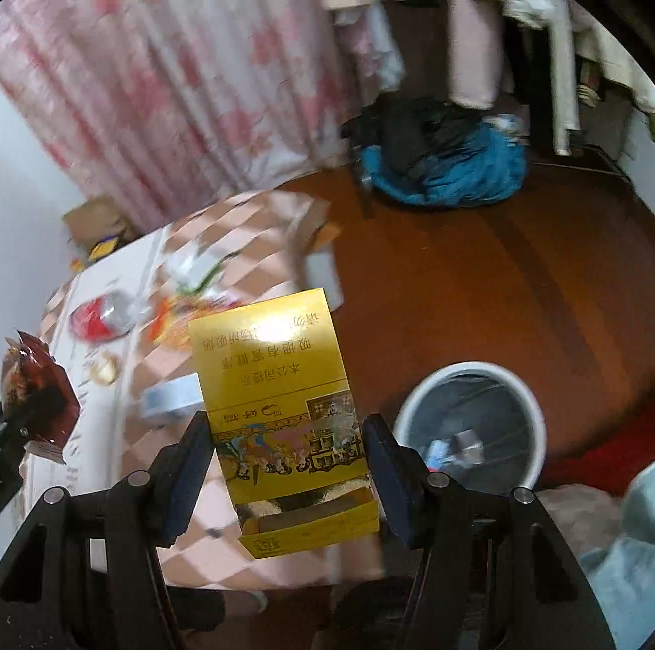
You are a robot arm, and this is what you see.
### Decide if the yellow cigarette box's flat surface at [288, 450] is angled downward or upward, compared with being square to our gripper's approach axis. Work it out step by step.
Normal (right, down, forward): (0.13, -0.24, -0.96)
Fingers: (-0.13, -0.21, 0.97)
Result: up

